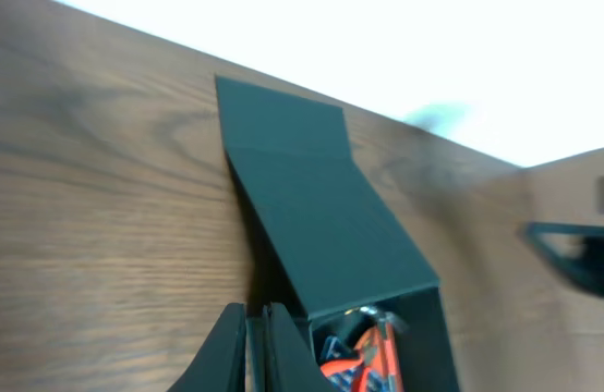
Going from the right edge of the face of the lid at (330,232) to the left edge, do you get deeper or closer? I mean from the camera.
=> closer
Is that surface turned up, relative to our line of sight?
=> yep
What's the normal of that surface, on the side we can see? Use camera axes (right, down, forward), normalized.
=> (0.48, -0.68, -0.55)
